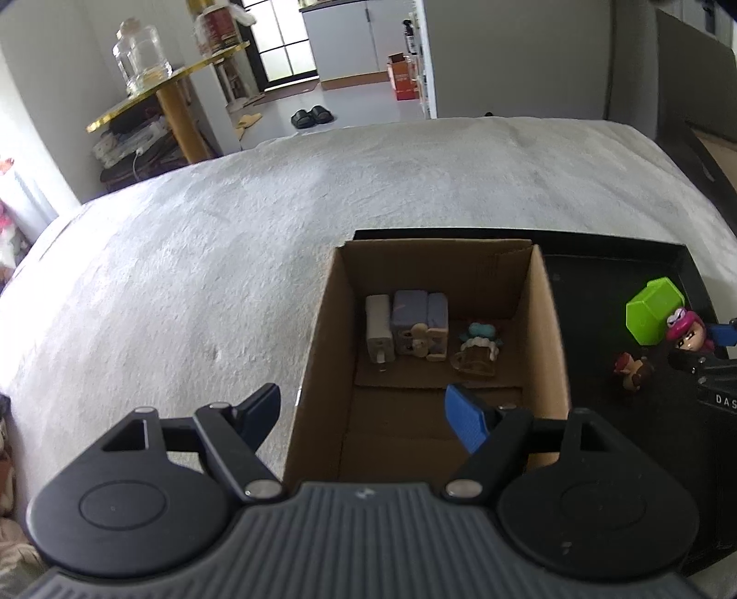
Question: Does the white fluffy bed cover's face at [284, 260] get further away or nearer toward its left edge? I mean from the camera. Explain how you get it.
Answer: Normal (right, down, forward): x=-0.17, y=-0.64, z=-0.75
Result: further away

